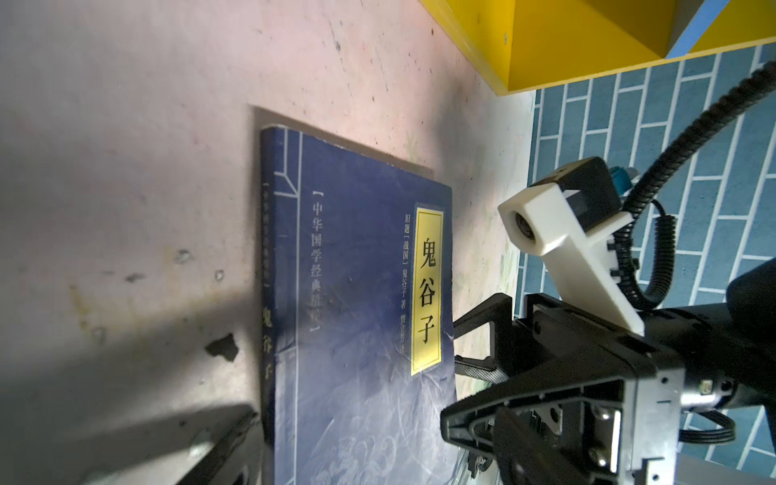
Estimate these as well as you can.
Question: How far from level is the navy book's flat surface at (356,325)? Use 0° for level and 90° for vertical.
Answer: 7°

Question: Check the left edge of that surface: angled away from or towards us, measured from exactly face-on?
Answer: towards

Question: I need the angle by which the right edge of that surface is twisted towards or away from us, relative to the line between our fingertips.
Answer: 50° away

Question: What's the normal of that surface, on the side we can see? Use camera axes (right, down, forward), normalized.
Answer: [0.79, 0.02, -0.61]

